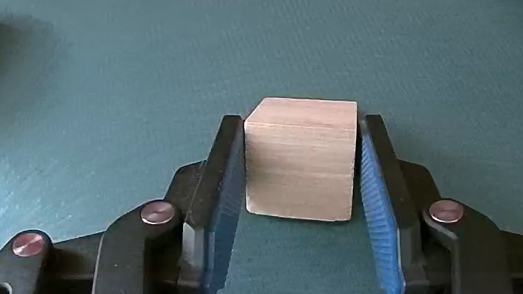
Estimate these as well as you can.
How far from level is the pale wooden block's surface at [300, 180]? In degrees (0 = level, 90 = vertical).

50 degrees.

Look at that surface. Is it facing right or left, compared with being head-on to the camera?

Left.

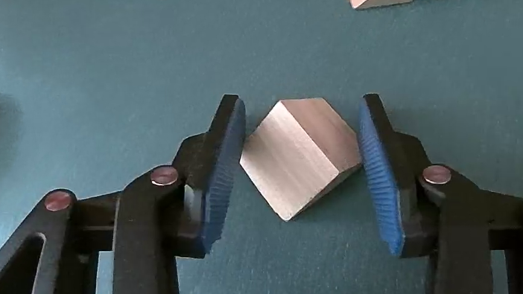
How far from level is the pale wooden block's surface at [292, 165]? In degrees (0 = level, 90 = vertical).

36 degrees.

